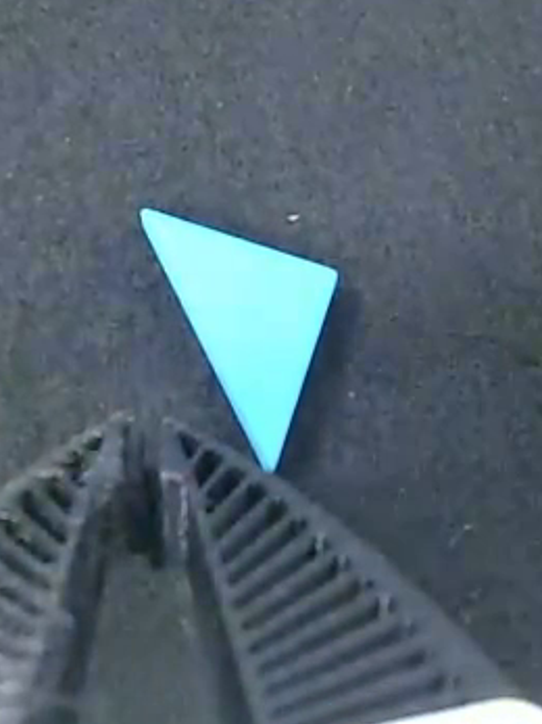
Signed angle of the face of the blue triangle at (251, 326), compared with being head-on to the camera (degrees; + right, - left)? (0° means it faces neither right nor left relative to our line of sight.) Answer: 0
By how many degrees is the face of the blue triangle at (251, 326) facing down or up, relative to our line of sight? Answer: up by 10 deg
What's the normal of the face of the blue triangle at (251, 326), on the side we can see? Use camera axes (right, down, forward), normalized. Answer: (0.02, -0.14, -0.99)
